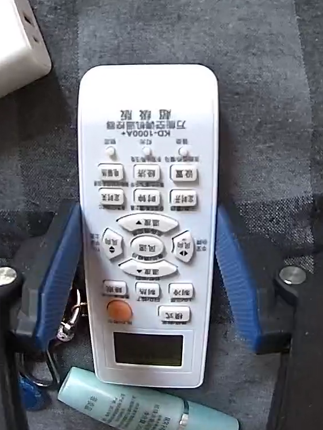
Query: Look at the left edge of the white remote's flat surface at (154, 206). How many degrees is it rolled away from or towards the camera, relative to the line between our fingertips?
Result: away by 4 degrees
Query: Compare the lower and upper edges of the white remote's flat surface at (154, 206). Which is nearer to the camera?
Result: upper
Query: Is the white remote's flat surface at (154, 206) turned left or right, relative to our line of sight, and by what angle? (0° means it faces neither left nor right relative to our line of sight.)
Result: left by 3 degrees
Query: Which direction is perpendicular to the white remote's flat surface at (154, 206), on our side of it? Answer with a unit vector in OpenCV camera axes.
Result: [-0.04, 0.28, -0.96]
